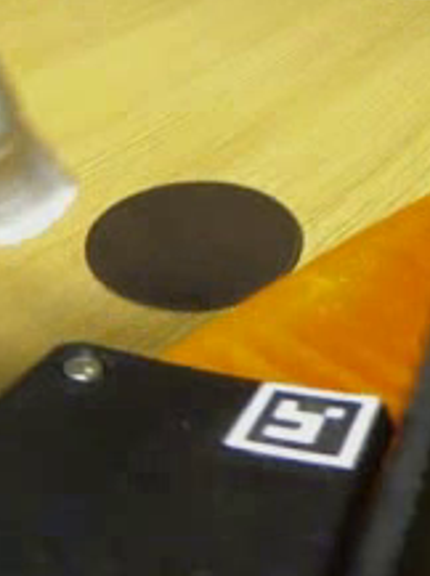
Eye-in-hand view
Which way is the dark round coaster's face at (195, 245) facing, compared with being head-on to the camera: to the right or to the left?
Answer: Left.
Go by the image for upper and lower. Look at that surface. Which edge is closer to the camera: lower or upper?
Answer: Lower.
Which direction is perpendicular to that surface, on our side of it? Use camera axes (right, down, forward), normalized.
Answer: x=-0.23, y=-0.66, z=-0.71
